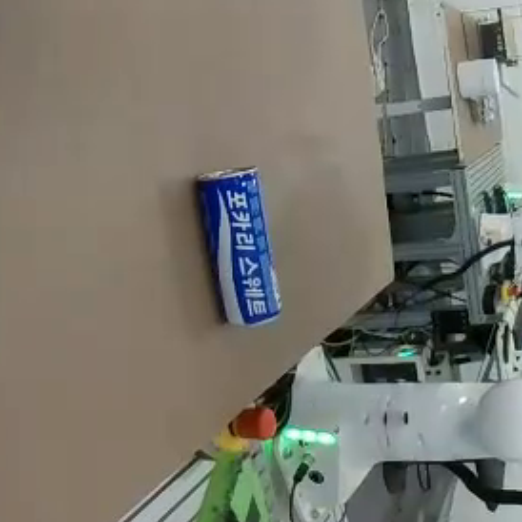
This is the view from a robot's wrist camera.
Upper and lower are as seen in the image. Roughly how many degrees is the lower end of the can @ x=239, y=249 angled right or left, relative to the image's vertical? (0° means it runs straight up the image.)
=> 9° right.
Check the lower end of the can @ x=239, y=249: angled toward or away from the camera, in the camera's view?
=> Away from the camera.
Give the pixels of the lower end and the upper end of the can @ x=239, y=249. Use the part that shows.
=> x=252, y=326 and x=227, y=171
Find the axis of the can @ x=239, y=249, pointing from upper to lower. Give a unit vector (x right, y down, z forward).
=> [0.15, 0.96, 0.22]
